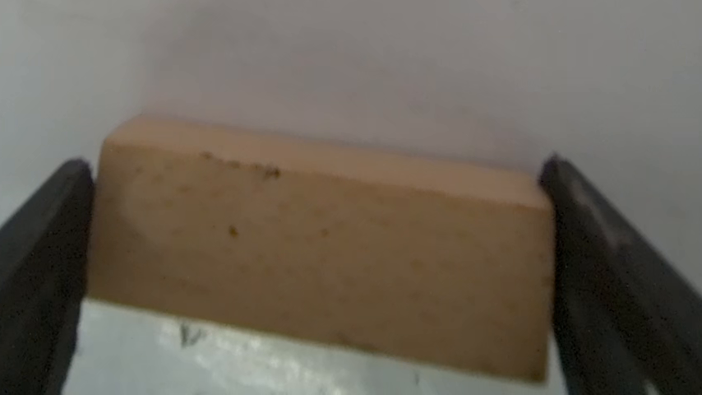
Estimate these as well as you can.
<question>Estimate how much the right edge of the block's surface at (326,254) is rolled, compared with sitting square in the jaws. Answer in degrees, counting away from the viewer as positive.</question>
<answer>-7</answer>
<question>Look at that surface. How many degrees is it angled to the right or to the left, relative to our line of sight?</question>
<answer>Left by 5 degrees</answer>
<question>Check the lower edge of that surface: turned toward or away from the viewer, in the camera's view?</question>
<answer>Away</answer>
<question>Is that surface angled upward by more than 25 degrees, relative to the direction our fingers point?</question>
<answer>Yes</answer>
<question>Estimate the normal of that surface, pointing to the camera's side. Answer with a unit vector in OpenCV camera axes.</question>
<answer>[-0.05, 0.32, -0.95]</answer>
